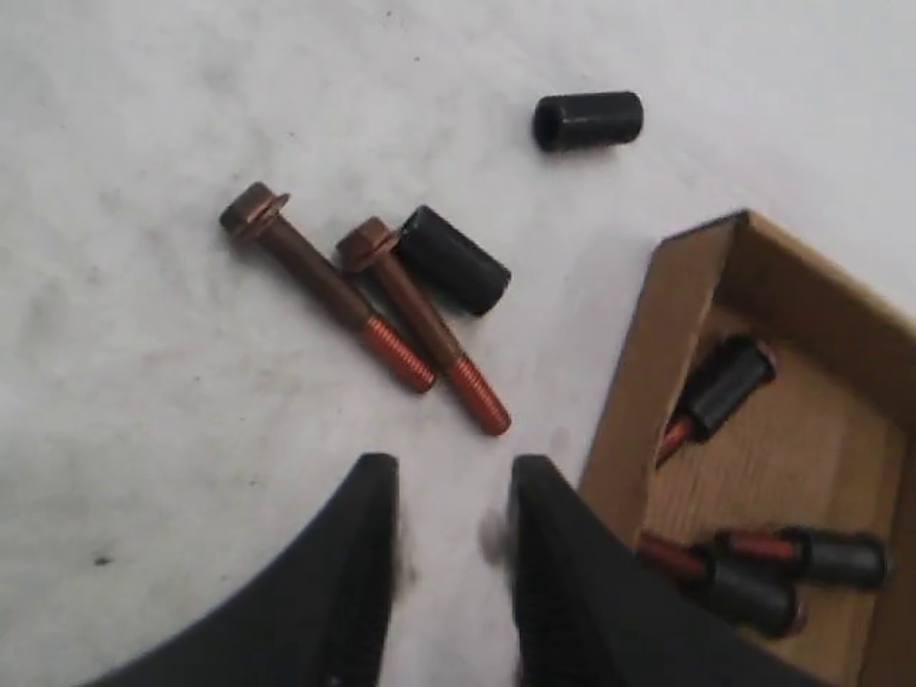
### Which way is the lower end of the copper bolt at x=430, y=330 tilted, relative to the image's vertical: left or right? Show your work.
Ends: lower x=504, y=431; upper x=356, y=228
Result: right

